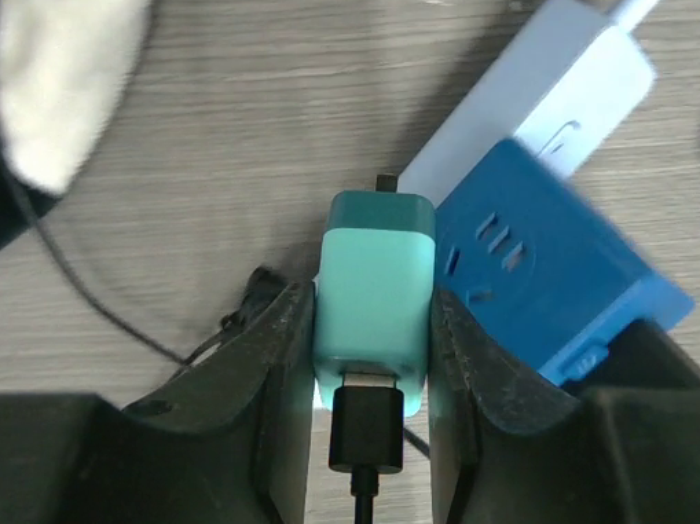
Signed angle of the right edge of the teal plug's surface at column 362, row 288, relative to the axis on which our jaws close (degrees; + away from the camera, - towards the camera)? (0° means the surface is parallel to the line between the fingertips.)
-2
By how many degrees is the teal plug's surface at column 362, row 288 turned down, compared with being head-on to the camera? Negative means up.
-21
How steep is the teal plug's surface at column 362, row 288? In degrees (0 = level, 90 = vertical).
51 deg.
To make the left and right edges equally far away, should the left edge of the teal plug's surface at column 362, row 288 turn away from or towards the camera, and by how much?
Turn it 3 deg towards the camera.
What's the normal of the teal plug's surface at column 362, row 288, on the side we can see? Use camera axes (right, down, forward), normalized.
[-0.08, -0.40, -0.91]
